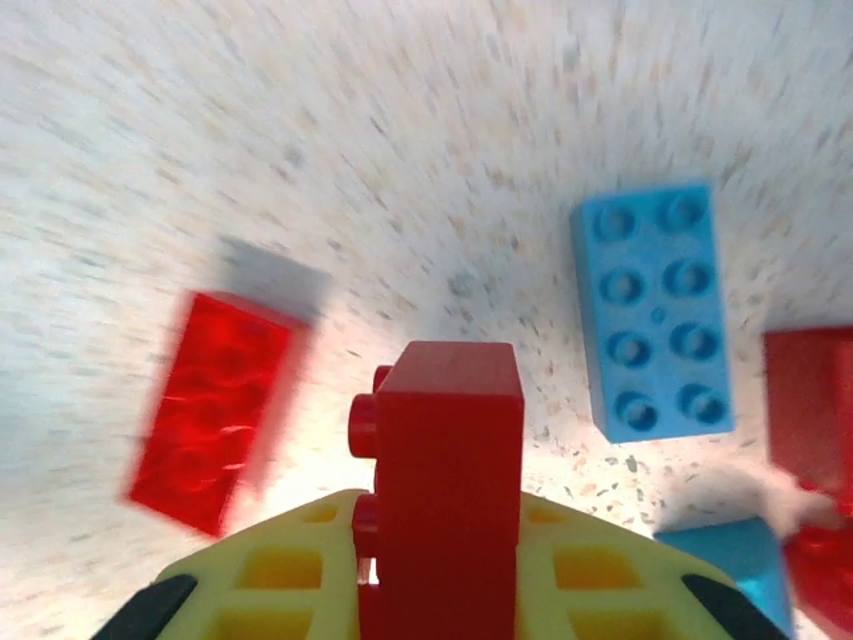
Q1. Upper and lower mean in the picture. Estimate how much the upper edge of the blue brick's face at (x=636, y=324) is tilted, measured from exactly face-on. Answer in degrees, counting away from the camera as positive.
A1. -3

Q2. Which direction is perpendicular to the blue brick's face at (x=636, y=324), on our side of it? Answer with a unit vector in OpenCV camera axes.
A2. (-0.14, 0.04, -0.99)

